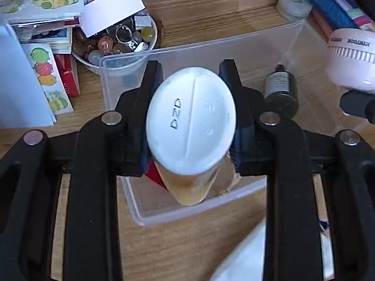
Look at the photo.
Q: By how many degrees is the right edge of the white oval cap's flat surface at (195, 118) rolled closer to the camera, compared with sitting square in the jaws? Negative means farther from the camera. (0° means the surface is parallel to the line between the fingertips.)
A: 0
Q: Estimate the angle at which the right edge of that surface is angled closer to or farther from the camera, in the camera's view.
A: 1 deg farther.
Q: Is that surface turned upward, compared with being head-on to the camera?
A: Yes.
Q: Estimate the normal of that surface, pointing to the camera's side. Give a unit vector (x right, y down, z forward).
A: x=-0.01, y=-0.19, z=-0.98
